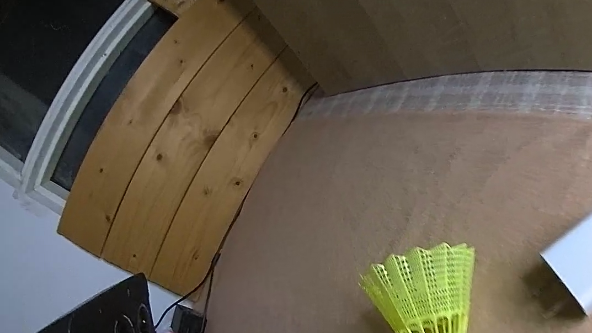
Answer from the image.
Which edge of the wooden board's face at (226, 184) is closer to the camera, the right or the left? Left.
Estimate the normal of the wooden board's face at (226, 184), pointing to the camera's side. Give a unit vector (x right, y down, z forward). x=0.36, y=0.01, z=-0.93
